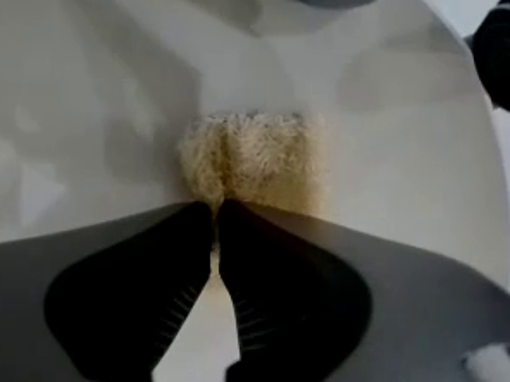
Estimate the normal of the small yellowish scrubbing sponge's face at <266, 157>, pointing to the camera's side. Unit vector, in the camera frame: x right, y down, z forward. [0.24, 0.48, -0.84]
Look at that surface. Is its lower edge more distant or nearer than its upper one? more distant
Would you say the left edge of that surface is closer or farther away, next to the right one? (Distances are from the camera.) closer
